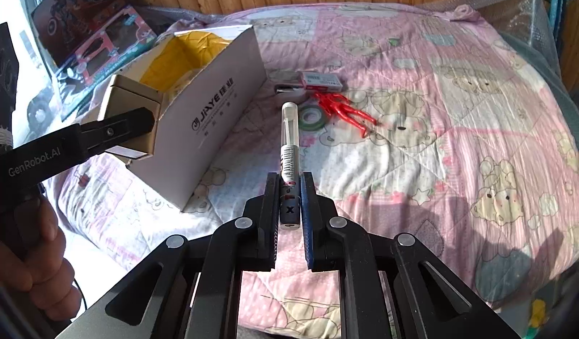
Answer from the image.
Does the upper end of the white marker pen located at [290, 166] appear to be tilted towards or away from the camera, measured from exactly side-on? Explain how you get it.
Ends: upper [290, 102]; lower [290, 229]
Axis, lower to upper (right, down, forward): x=0.00, y=-0.85, z=0.52
Result: away
